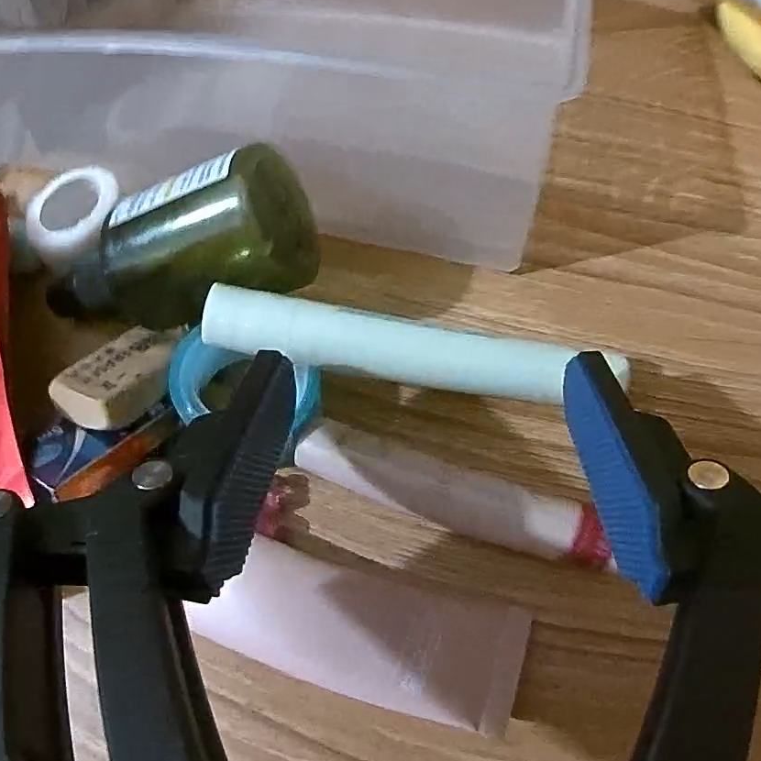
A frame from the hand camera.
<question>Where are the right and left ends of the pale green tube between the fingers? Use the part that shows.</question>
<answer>(571,380) and (204,307)</answer>
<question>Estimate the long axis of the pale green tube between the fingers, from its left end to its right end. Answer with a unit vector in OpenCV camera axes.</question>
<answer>x=0.98, y=0.19, z=0.00</answer>
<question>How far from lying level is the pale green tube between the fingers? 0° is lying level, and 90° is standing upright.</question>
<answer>10°</answer>
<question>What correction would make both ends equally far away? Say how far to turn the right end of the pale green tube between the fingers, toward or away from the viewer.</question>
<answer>0°</answer>
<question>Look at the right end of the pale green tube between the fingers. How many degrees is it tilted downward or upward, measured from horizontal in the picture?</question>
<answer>down by 11°</answer>
